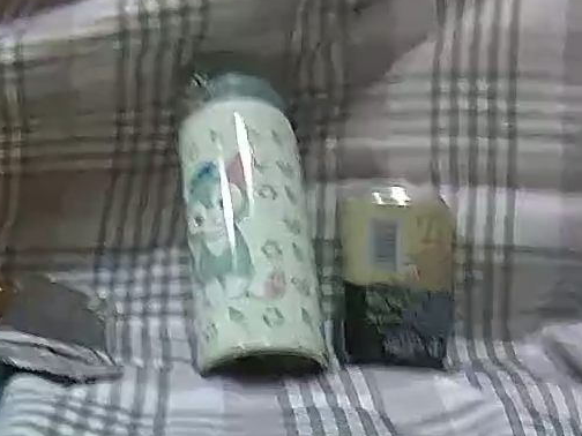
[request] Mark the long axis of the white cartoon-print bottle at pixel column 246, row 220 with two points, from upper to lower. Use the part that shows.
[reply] column 228, row 72 and column 260, row 370
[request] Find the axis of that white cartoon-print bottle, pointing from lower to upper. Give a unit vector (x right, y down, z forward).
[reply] x=-0.08, y=-0.85, z=0.52
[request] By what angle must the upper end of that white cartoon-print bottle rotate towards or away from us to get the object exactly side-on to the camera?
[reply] Turn it 32 deg towards us.
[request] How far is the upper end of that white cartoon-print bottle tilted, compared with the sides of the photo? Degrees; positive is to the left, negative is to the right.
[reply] 6
